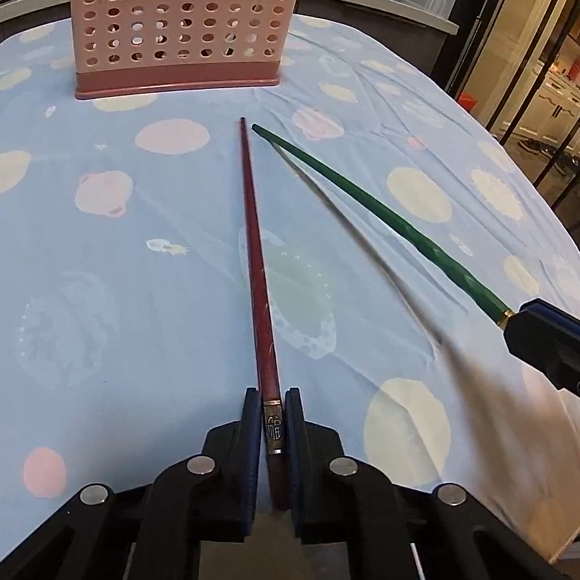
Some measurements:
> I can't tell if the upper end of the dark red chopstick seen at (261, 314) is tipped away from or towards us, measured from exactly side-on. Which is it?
Away.
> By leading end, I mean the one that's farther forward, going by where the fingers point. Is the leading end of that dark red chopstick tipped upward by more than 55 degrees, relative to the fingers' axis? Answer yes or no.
No.
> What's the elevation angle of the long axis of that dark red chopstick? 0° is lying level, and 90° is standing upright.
1 degree.
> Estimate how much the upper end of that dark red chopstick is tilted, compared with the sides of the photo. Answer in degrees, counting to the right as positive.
-6
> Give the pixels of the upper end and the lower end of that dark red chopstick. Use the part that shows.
(242, 117) and (283, 510)
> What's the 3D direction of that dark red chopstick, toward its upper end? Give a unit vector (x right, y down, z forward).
x=-0.13, y=-0.83, z=0.54
